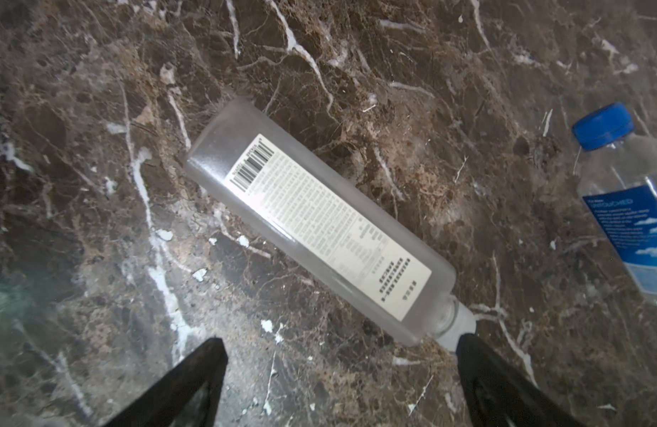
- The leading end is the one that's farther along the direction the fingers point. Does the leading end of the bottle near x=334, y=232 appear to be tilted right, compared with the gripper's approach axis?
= no
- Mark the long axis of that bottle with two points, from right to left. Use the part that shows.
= x=466, y=343 and x=207, y=125
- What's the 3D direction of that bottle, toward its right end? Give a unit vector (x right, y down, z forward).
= (0.78, 0.62, -0.01)
